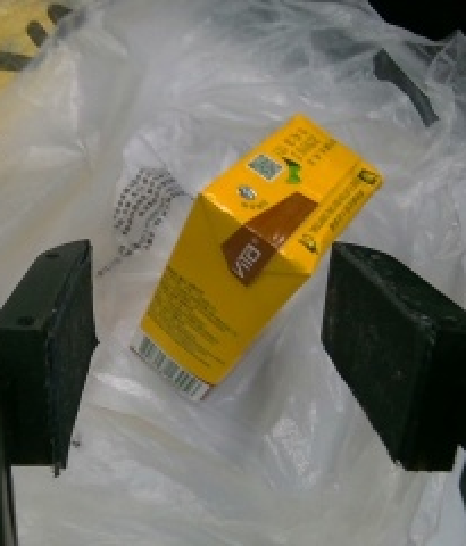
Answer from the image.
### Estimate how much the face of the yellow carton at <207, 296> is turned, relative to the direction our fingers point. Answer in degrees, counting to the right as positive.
-38

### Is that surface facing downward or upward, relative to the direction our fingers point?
Down.

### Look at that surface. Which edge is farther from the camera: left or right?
Left.

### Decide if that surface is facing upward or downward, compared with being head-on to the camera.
Down.

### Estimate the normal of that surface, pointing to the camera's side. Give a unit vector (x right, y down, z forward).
x=-0.49, y=0.57, z=-0.67

